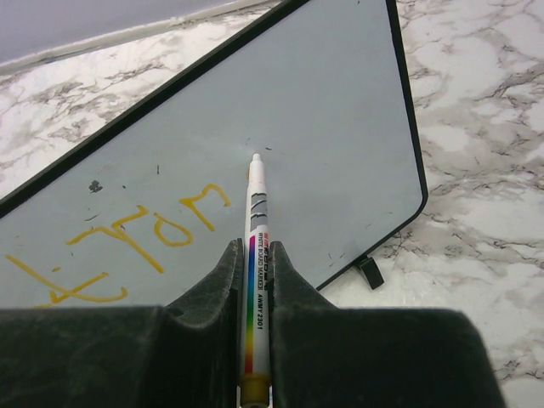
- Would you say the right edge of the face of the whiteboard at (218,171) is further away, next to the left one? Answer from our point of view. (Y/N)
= Y
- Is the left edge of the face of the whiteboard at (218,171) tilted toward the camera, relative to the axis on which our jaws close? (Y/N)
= Y
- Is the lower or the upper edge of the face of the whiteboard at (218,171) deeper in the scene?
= Lower.
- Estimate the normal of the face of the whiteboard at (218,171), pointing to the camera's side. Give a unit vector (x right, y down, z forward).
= (0.40, 0.53, -0.74)
